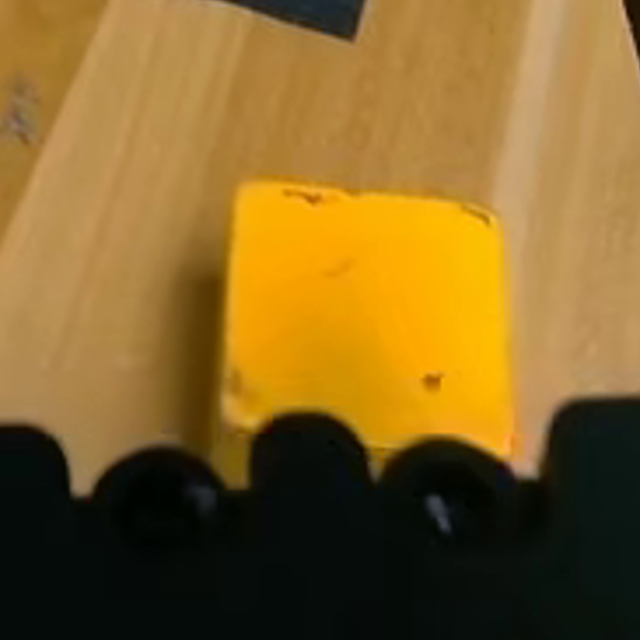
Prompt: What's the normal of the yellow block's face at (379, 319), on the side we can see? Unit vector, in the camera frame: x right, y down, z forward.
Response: (0.15, -0.38, -0.91)

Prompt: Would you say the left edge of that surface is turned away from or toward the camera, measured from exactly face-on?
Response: toward

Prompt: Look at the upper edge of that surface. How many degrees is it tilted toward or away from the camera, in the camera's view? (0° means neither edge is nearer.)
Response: away by 23 degrees

